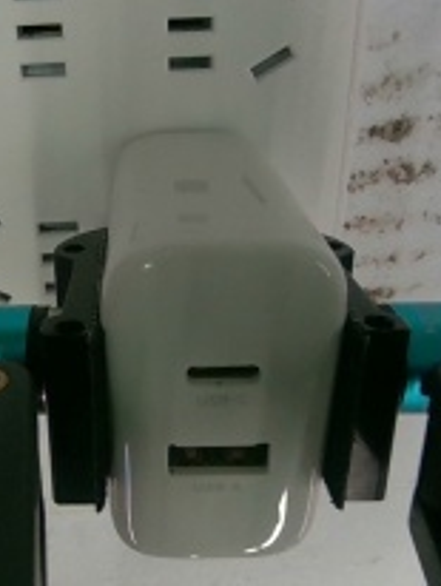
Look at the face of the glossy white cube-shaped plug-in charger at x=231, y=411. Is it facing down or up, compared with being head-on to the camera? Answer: Down
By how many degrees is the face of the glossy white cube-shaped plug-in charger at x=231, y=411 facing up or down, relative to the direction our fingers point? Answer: 5° down
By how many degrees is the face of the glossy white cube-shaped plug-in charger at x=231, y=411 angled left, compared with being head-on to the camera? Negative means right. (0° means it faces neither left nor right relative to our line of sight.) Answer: -13
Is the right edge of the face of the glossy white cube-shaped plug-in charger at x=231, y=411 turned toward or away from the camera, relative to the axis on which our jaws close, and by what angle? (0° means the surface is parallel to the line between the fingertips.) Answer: 2° away
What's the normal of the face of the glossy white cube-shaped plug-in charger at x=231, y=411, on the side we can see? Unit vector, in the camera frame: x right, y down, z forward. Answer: (0.17, 0.45, -0.87)
